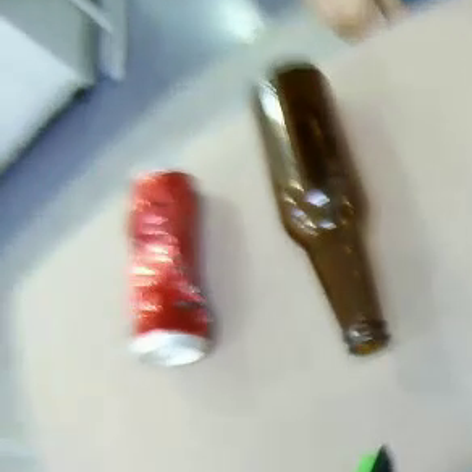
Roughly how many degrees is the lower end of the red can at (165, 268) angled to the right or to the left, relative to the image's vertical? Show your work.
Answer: Ends: lower (174, 365); upper (163, 171)
Result: To the right by 3°
